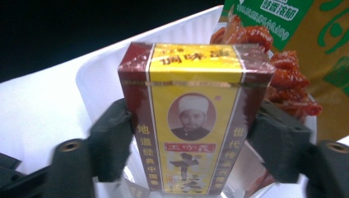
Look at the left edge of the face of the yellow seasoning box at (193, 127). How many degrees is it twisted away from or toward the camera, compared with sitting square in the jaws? 3° away from the camera
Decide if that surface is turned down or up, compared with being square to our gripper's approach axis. down
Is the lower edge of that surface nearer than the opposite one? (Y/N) N
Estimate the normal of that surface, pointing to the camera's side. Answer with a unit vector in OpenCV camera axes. (-0.05, 0.65, -0.76)
